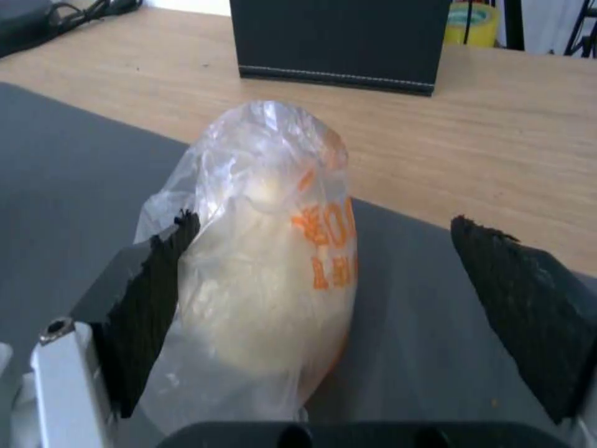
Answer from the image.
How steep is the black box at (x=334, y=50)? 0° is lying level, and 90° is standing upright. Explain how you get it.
Ends: right (x=441, y=58); left (x=232, y=42)
Axis, left to right (right, down, forward): x=0.96, y=0.16, z=-0.25
Up: x=-0.06, y=-0.74, z=-0.68
Result: 0°
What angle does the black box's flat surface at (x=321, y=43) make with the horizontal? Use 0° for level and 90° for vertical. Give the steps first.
Normal (right, down, forward): x=-0.28, y=0.65, z=-0.70
Up: x=-0.06, y=-0.74, z=-0.68
Result: 89°
